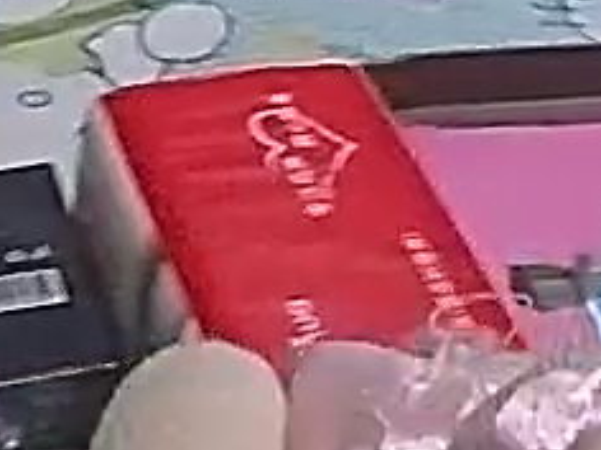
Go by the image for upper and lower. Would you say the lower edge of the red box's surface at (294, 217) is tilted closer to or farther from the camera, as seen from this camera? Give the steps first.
Normal (right, down, forward): [0.13, -0.72, -0.69]
Result: Closer.
